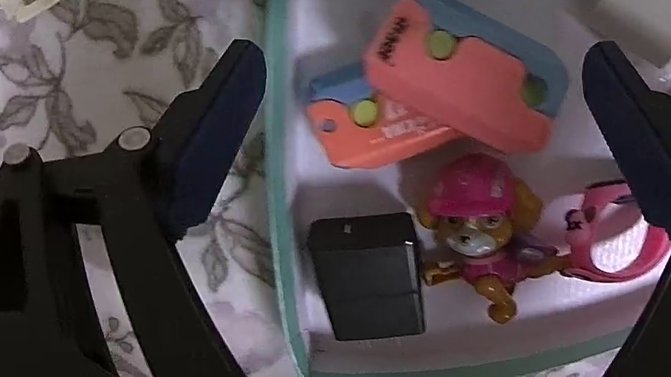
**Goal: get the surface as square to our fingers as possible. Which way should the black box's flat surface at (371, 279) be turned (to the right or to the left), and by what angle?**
Turn it left by 7°.

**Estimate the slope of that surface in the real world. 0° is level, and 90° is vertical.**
5°.

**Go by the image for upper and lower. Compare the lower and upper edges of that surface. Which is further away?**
Lower.

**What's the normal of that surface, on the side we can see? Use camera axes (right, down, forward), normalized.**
[-0.06, 0.36, -0.93]

